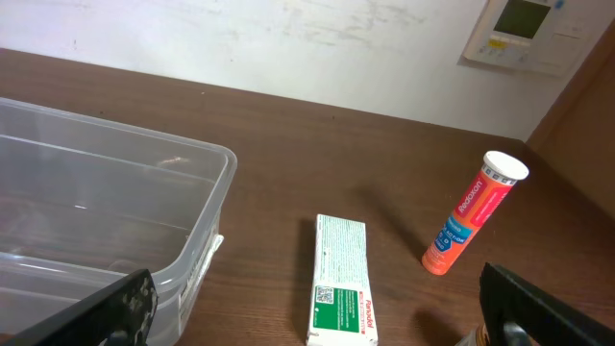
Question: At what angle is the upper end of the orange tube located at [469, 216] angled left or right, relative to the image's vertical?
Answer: right by 36°

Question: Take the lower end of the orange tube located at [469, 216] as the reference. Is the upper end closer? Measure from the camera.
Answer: yes

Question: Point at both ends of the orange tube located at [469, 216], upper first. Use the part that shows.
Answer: [512, 157] and [429, 271]

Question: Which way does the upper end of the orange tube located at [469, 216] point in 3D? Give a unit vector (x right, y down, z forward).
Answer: [0.16, -0.76, -0.63]

